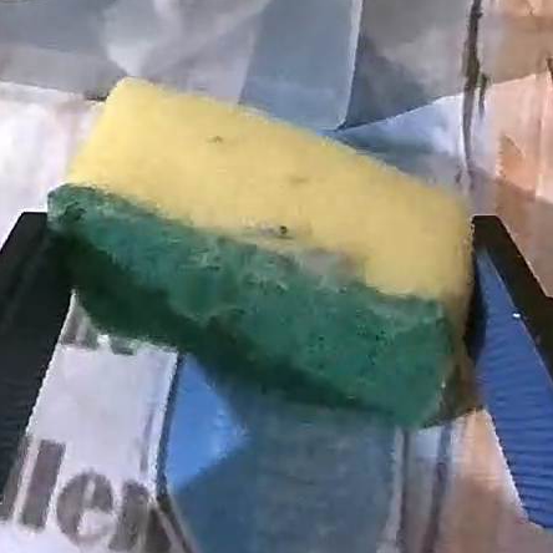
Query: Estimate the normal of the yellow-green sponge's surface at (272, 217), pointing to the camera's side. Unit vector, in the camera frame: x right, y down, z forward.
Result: [0.09, -0.44, -0.89]
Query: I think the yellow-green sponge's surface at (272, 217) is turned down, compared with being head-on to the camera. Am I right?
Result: Nope.
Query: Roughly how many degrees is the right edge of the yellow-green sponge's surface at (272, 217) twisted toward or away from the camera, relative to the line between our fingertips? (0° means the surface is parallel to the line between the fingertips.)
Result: Away from the camera by 4°.
